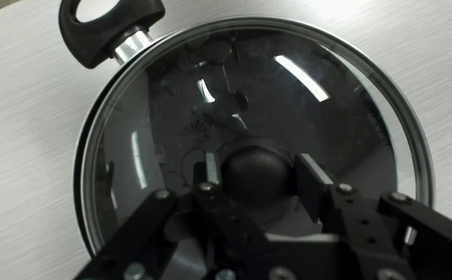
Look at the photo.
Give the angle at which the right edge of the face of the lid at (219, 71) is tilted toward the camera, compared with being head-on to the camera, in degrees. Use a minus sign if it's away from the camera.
-1
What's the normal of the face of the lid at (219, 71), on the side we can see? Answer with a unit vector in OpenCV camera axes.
(0.05, -0.04, -1.00)
